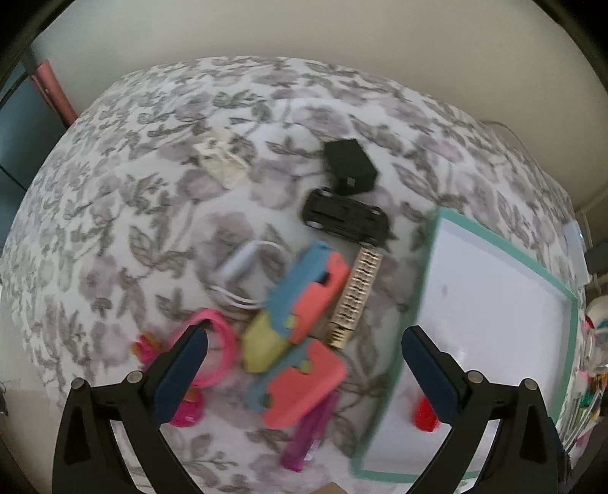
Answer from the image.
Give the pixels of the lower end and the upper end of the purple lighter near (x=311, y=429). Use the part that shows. (x=284, y=468) and (x=335, y=388)
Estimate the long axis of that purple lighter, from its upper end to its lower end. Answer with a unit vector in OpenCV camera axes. (-0.45, 0.85, -0.27)
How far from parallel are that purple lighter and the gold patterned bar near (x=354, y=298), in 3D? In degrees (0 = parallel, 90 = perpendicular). 2 deg
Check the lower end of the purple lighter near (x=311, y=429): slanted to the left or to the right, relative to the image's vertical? to the left
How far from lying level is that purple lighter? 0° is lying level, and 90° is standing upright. 3 deg
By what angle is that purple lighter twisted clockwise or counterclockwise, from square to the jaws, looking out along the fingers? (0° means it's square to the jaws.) 30 deg clockwise
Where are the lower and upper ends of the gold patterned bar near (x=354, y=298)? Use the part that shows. (x=332, y=347) and (x=373, y=248)
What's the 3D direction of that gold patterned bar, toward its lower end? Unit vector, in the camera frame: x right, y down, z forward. (-0.42, 0.86, -0.28)
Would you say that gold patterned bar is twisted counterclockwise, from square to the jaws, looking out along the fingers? no
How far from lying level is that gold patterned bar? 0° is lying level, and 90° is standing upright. 2 deg
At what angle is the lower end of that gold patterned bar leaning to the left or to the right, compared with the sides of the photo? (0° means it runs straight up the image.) 23 deg to the left
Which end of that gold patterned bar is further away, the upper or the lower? the upper end
